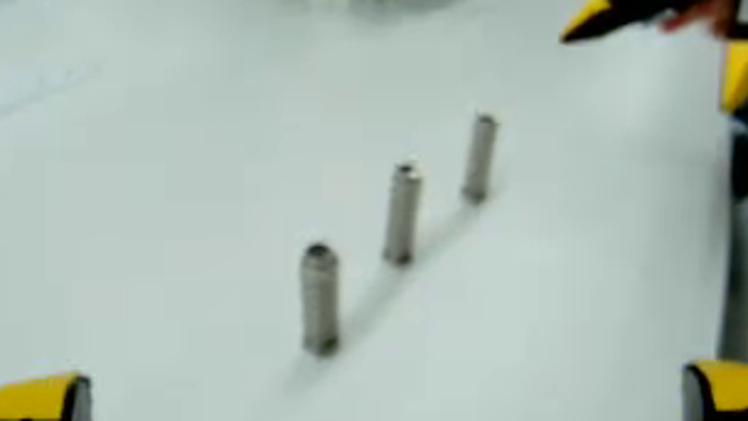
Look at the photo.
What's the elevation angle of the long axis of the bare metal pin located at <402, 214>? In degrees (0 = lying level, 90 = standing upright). 89 degrees.
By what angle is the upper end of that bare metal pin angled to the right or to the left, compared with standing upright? 1 degree left.
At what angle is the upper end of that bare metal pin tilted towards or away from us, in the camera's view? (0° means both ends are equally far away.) 36 degrees towards.
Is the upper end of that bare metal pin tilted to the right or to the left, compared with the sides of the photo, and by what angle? 5 degrees right.
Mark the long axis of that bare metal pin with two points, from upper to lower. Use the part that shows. <407, 163> and <398, 264>
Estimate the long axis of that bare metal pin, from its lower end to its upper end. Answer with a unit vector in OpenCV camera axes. x=0.04, y=-0.81, z=-0.59
